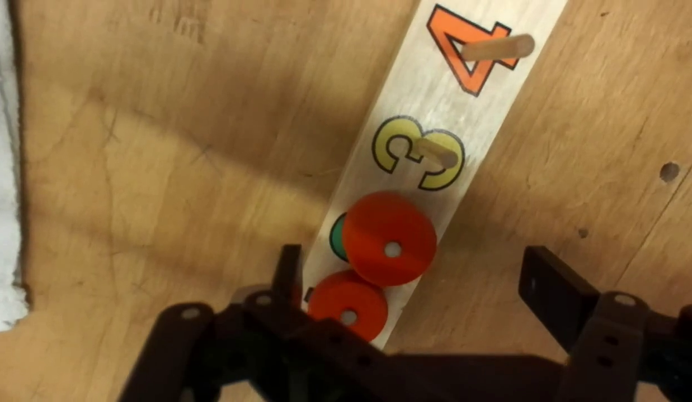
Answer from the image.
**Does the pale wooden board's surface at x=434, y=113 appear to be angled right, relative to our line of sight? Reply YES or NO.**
YES

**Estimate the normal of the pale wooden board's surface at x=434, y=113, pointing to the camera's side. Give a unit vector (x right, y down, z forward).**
x=0.07, y=0.29, z=-0.96

